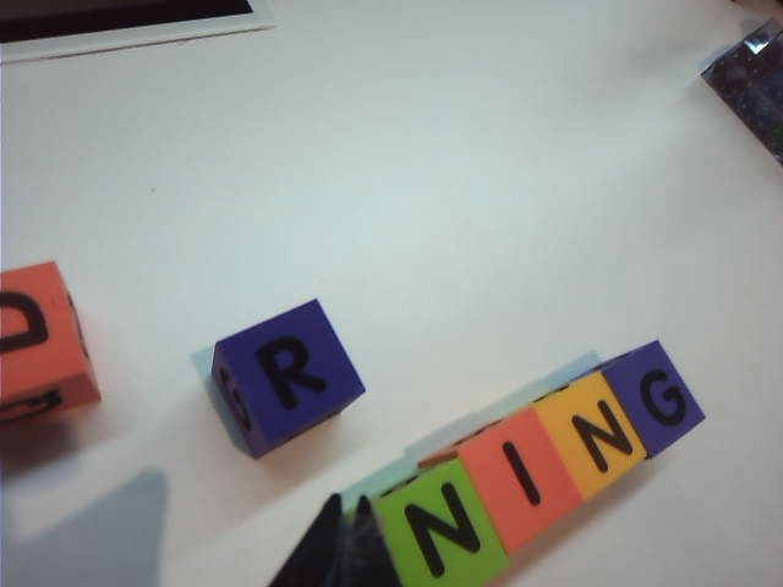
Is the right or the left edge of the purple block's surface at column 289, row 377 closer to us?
the left edge
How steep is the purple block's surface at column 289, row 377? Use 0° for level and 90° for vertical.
0°
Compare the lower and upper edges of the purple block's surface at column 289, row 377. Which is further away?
the upper edge
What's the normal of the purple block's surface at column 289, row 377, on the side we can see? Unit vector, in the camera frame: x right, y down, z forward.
(0.31, -0.36, -0.88)
